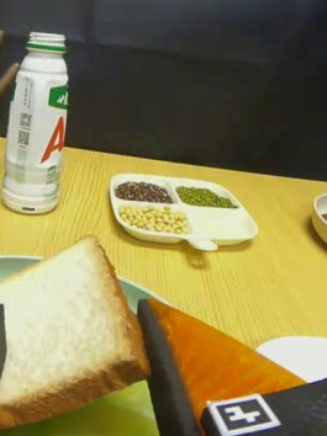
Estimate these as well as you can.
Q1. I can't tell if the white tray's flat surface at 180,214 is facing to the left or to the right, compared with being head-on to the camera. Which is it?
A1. to the right

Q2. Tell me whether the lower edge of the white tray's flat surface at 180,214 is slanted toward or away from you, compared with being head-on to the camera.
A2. toward me

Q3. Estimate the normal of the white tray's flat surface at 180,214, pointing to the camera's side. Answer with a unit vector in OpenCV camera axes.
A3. [0.25, -0.83, -0.50]

